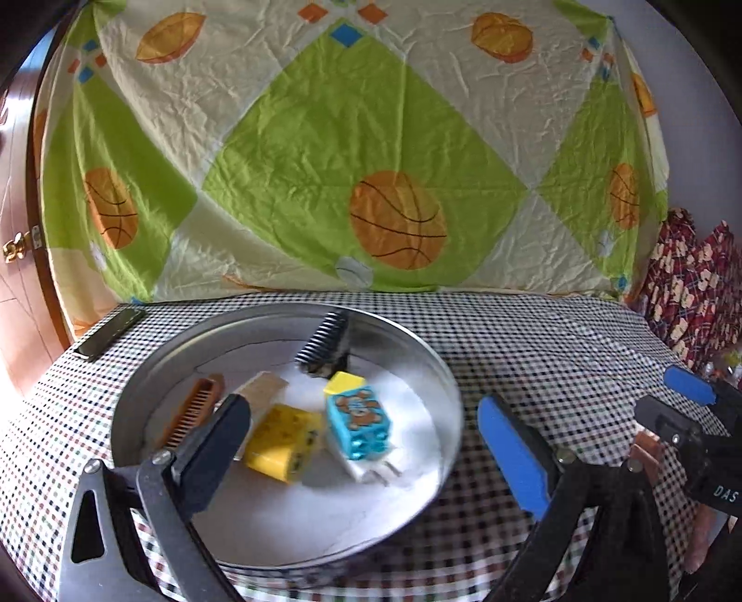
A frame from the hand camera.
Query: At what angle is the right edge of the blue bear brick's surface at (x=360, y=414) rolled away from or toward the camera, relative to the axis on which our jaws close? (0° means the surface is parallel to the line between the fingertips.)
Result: Away from the camera by 2°.
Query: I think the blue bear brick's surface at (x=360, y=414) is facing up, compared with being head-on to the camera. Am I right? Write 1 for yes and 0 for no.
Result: 1
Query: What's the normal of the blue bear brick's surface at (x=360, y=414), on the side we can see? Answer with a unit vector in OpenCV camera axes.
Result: x=0.07, y=-0.87, z=-0.50
